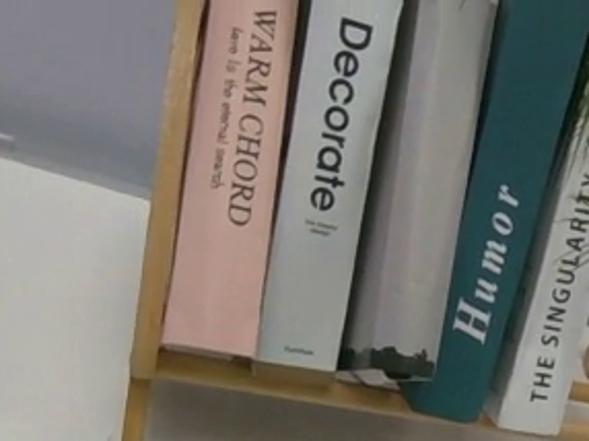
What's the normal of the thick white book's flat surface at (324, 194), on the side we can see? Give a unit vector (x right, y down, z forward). [0.03, 0.15, -0.99]
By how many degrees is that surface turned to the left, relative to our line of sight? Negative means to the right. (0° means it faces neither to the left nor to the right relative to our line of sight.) -3
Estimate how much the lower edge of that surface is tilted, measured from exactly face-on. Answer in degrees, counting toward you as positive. -7
